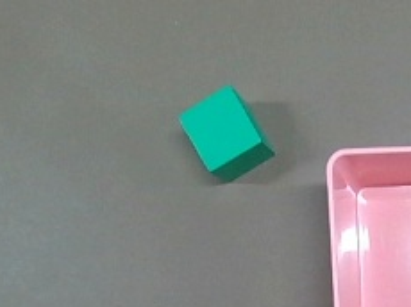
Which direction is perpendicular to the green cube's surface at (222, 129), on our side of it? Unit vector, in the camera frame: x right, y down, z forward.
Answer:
[-0.31, -0.08, -0.95]
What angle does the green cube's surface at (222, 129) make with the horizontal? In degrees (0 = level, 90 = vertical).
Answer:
5°
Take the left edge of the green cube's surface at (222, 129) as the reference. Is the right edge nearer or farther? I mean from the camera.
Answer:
nearer
